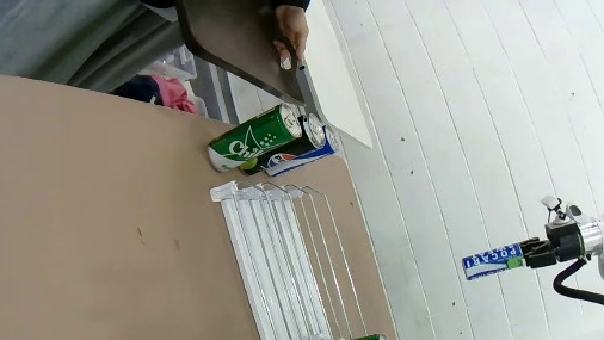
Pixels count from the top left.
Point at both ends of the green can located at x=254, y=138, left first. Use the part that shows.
x=210, y=161 and x=299, y=115
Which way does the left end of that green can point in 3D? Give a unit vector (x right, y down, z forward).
x=-0.83, y=0.35, z=0.43
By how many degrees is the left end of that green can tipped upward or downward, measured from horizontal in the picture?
down by 27°
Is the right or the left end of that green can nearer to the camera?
right
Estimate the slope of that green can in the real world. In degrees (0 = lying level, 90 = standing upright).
85°
